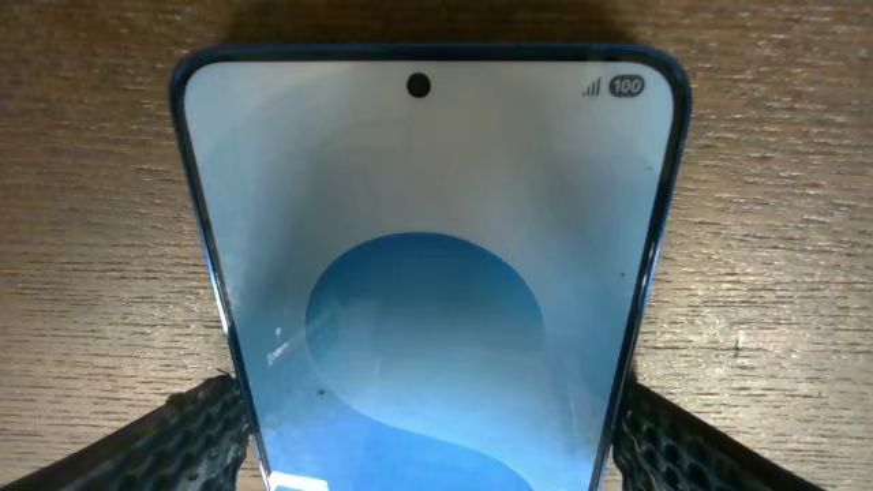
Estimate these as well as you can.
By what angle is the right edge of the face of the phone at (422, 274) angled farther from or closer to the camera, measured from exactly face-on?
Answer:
Closer by 6°
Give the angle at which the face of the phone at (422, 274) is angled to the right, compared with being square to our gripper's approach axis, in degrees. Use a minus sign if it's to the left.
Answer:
-3
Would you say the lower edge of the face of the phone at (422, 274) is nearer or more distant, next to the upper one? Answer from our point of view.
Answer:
More distant
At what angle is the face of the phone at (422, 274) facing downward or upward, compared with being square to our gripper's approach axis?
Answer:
0°
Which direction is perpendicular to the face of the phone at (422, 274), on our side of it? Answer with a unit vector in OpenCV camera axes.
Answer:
x=-0.06, y=0.44, z=-0.90
